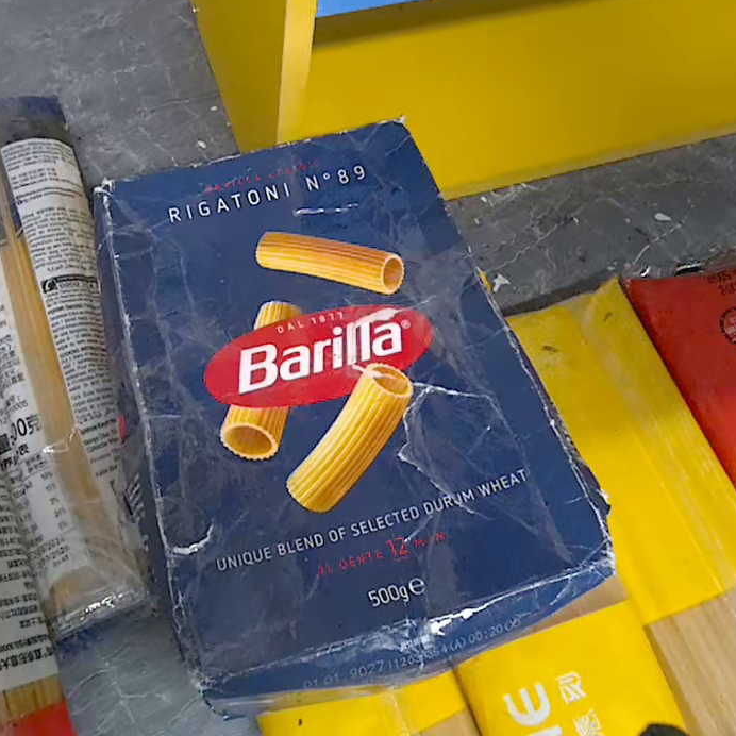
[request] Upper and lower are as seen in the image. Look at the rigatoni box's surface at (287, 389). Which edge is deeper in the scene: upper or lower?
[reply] Upper.
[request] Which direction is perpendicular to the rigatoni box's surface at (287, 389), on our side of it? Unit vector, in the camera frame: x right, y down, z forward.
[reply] x=0.08, y=-0.51, z=-0.86
